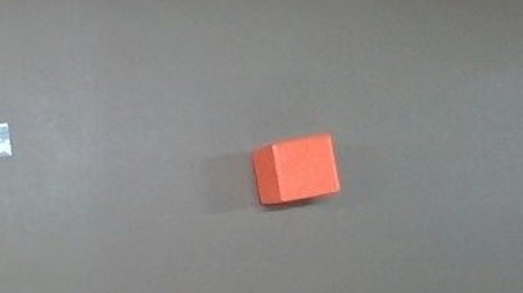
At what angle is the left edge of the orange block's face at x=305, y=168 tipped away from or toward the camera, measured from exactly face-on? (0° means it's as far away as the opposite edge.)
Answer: 23° toward the camera
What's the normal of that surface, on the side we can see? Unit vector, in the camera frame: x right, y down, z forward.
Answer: [0.33, -0.10, -0.94]
